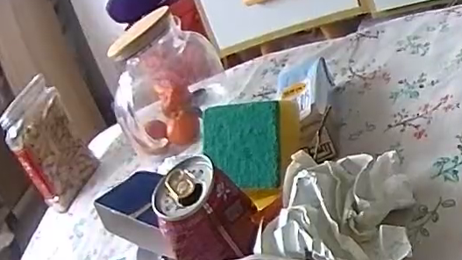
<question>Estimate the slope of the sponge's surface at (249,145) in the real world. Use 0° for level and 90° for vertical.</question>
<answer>56 degrees</answer>
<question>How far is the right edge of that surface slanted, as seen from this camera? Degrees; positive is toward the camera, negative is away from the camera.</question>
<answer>45</answer>
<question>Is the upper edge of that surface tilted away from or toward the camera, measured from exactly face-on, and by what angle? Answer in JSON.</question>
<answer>{"direction": "toward", "degrees": 8}</answer>
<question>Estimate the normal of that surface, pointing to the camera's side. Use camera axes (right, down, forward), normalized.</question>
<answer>x=-0.73, y=0.07, z=-0.68</answer>
